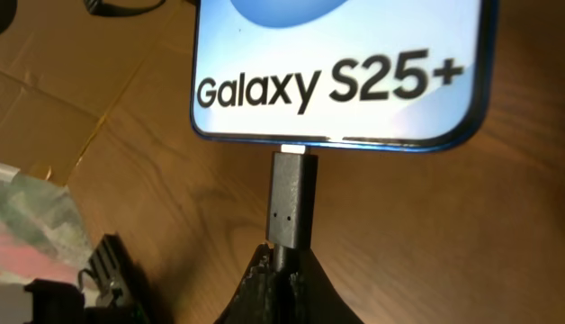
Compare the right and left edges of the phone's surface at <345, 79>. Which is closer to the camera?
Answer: right
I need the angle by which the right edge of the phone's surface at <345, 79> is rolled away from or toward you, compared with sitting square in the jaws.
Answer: 31 degrees toward
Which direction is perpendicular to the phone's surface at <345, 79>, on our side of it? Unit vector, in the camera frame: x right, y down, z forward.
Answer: (-0.50, -0.01, -0.86)
